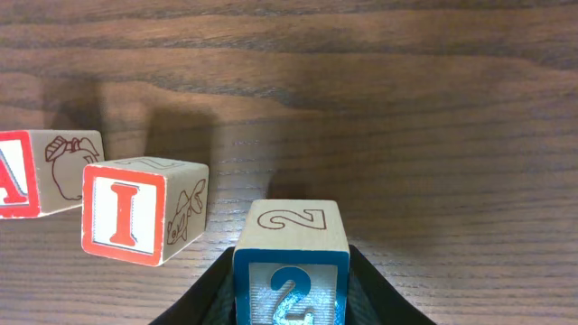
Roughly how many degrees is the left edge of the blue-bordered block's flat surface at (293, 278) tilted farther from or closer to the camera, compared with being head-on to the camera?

Farther by 1°.

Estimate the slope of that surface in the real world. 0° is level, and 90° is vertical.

10°.

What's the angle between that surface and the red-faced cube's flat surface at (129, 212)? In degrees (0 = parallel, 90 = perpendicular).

9°.

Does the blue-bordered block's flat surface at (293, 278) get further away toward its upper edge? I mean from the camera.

Nope.

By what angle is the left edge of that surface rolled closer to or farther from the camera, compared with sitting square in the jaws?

Farther by 2°.

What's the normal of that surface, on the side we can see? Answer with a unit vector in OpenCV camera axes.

[-0.03, 0.18, -0.98]

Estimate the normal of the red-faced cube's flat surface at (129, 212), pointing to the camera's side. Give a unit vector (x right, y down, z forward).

[-0.16, 0.09, -0.98]

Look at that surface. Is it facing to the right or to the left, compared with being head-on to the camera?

Left.

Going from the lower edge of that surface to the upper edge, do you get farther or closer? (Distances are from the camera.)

Closer.

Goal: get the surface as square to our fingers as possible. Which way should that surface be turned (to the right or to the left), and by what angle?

Turn it right by 10°.

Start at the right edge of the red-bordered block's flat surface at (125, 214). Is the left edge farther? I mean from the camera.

Yep.

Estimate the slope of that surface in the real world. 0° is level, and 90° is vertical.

1°.

